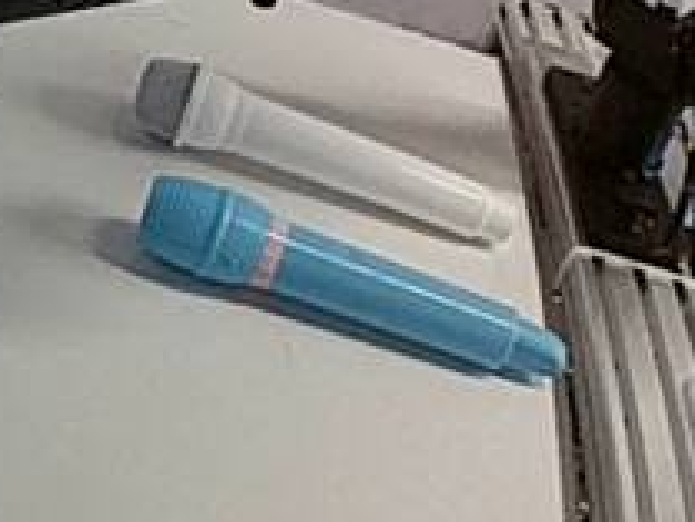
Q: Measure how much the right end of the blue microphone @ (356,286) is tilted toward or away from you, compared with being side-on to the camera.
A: 15 degrees away from me
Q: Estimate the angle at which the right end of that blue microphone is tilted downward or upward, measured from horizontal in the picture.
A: 21 degrees downward
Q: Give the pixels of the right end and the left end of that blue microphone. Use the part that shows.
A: (566,368) and (146,206)
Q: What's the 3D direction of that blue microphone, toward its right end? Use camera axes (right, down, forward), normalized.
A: (0.91, 0.35, 0.23)
